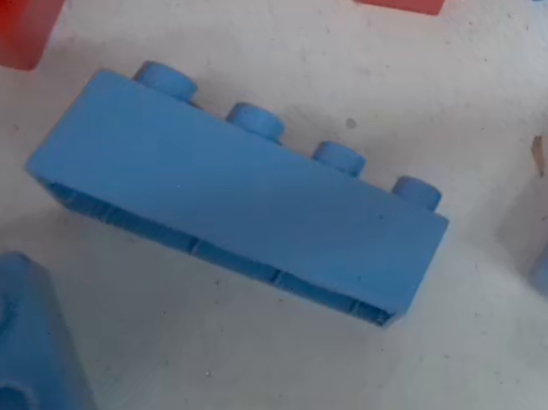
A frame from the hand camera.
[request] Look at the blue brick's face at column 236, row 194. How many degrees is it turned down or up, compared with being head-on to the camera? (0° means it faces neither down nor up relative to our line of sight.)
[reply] 10 degrees up
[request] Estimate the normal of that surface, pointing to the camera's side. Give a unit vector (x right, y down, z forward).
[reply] (-0.02, -0.16, -0.99)
